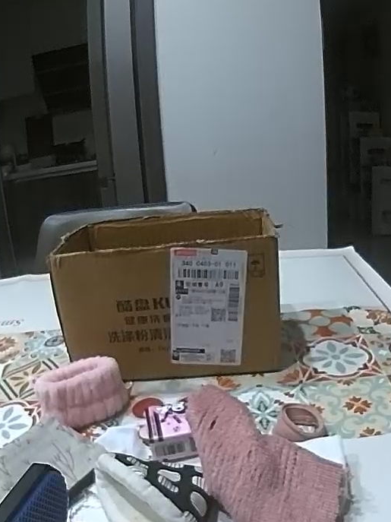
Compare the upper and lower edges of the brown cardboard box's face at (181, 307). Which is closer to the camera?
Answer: the upper edge
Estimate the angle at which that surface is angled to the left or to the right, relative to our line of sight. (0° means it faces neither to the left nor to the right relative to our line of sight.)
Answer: 5° to the left
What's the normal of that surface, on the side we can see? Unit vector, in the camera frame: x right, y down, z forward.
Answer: (-0.06, 0.31, -0.95)
